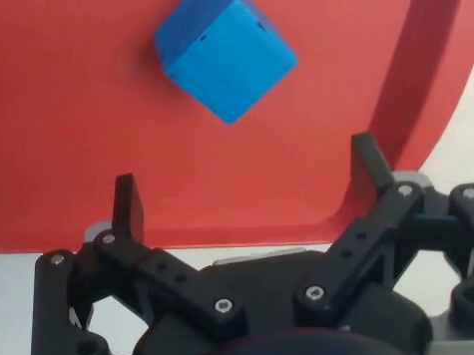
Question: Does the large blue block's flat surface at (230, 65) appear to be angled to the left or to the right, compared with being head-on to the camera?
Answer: To the right

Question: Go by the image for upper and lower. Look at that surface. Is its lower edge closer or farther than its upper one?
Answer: Farther

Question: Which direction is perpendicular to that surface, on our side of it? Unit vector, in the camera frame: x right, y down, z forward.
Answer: (0.18, 0.57, -0.80)

